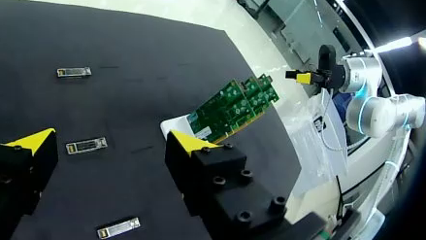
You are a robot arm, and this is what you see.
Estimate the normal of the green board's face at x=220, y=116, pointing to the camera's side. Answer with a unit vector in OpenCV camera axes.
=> x=-0.52, y=0.21, z=-0.83
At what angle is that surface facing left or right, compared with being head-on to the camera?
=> left by 30°
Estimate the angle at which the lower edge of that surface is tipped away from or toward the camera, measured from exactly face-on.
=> away by 13°
